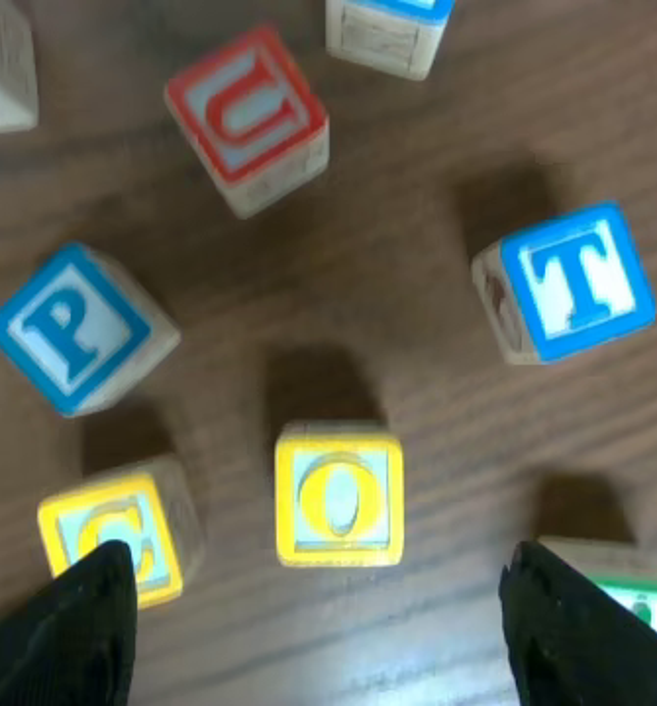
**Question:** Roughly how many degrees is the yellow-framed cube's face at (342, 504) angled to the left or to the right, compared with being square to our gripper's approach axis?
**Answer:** 1° to the left

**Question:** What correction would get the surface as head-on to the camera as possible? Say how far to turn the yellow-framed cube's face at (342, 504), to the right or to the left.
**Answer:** turn it 2° to the left

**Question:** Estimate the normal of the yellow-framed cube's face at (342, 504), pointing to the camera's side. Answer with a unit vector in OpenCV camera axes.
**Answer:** [0.01, 0.00, -1.00]

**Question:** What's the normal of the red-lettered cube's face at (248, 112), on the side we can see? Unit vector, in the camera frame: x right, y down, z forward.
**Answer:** [0.00, 0.01, -1.00]

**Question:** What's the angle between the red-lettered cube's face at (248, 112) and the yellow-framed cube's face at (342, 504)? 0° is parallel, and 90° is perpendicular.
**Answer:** 1°

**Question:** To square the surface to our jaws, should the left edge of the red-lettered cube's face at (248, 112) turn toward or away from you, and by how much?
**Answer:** turn it 1° toward me

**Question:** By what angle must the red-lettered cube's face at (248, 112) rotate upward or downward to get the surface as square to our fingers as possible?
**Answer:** turn it 26° downward

